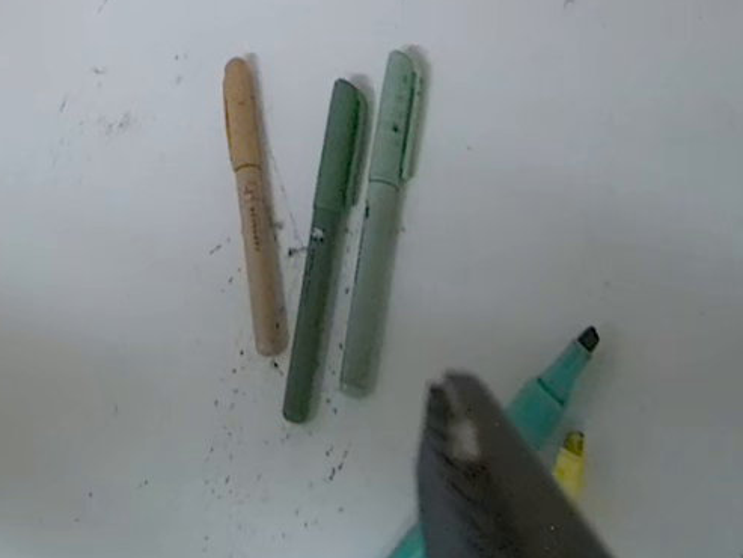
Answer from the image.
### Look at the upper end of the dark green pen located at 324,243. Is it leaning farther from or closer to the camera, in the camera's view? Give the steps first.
Ends: upper 352,80; lower 294,422
Axis, lower to upper (right, down, forward): [0.19, -0.97, 0.17]
Result: farther

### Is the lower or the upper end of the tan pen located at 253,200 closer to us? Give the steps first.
Ends: lower 275,355; upper 234,58
Axis, upper to lower (right, down, forward): [0.18, 0.91, -0.37]
Result: lower

